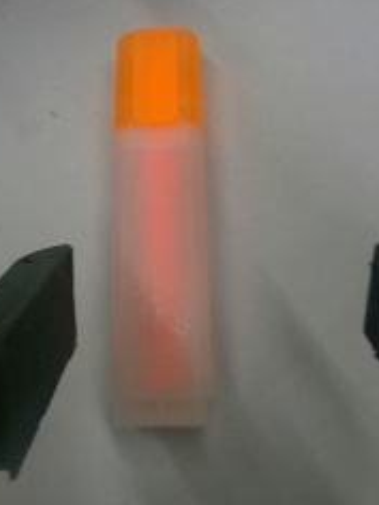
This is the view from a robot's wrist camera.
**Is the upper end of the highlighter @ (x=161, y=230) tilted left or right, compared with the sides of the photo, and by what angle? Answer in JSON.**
{"direction": "none", "degrees": 0}

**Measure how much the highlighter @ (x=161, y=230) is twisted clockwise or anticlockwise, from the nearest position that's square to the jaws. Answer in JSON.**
{"direction": "anticlockwise", "degrees": 1}

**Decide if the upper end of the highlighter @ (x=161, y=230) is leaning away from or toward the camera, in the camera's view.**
away

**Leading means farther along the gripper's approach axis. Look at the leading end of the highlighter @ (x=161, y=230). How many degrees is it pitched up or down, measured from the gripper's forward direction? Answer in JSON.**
{"direction": "up", "degrees": 57}

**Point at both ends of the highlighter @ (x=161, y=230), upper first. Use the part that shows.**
(x=160, y=28) and (x=162, y=426)

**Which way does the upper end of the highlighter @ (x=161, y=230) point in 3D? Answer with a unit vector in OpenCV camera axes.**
(-0.02, -0.97, 0.25)

